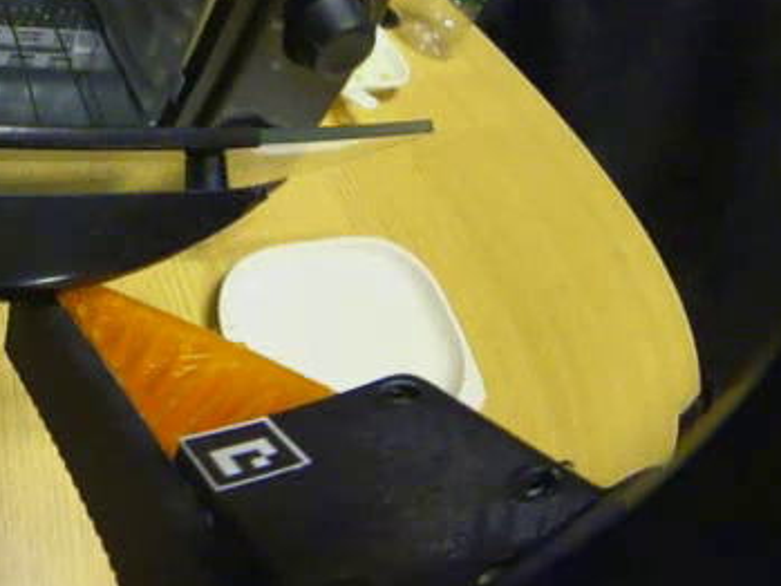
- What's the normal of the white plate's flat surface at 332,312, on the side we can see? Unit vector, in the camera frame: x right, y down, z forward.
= (0.52, -0.52, -0.68)
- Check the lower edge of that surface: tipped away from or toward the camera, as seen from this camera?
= Toward the camera.
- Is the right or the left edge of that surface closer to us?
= The left edge.
